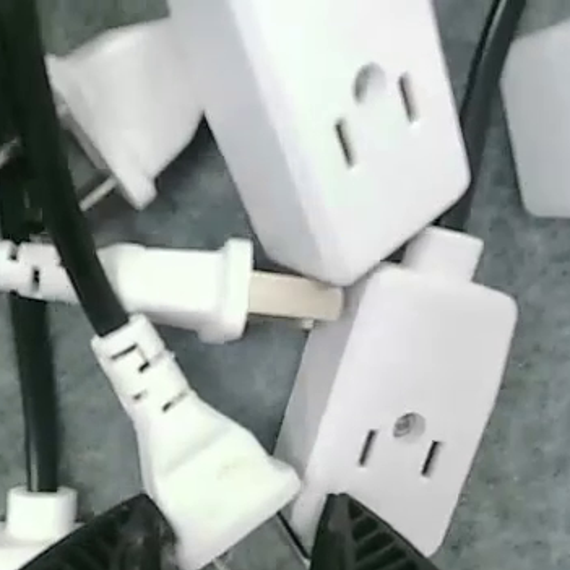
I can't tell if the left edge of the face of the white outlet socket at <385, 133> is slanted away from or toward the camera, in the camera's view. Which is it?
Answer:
toward the camera
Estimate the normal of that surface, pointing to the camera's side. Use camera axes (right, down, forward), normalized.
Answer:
(0.49, 0.22, -0.84)
